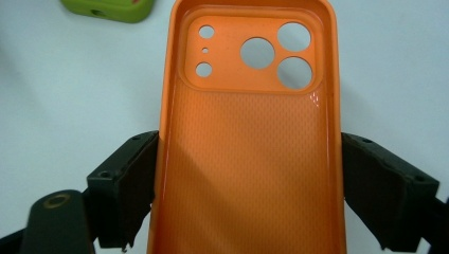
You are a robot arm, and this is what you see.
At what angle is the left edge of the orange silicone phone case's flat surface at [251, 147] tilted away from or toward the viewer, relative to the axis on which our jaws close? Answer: 1° away from the viewer
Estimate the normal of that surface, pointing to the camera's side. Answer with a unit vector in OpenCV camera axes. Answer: x=-0.01, y=-0.21, z=-0.98
